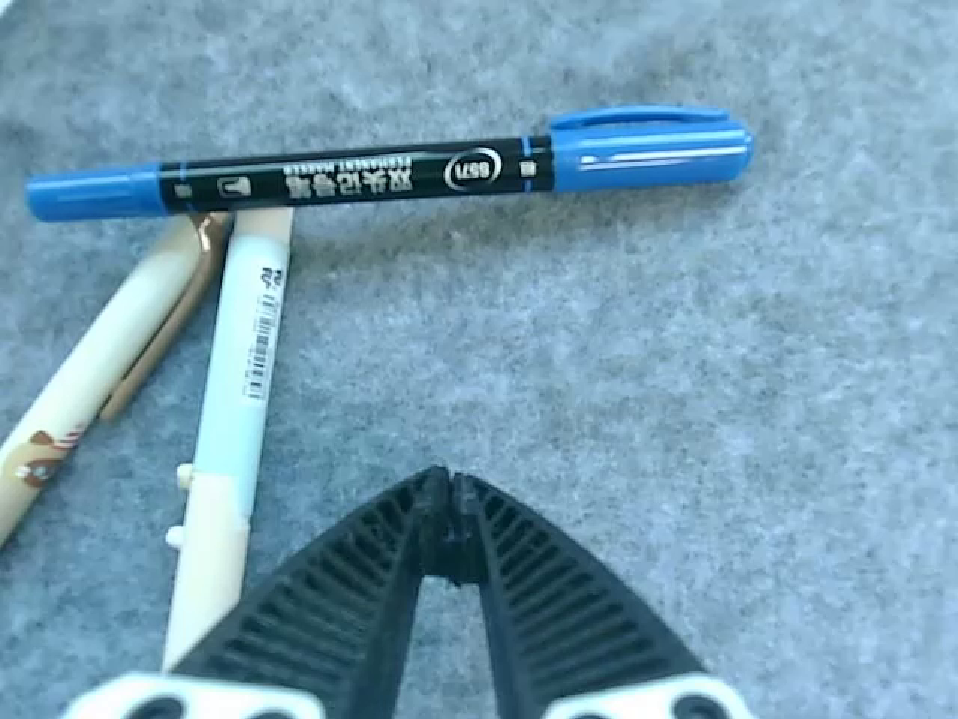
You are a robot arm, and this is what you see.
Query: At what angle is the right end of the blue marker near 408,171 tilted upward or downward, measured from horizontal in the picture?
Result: 5° upward.
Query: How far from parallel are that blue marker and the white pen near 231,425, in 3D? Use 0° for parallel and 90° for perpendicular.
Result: 77°.
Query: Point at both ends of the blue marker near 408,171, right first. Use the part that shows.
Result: 752,139 and 30,204
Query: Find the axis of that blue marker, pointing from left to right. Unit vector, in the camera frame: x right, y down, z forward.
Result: (0.99, -0.10, 0.02)
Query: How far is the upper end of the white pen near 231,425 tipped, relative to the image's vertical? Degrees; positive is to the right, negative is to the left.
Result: 10
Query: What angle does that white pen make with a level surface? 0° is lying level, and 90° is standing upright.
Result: 0°.
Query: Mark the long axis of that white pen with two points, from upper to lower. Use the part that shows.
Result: 269,203 and 189,669
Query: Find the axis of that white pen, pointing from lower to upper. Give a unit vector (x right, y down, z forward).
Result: (0.12, -0.98, 0.14)
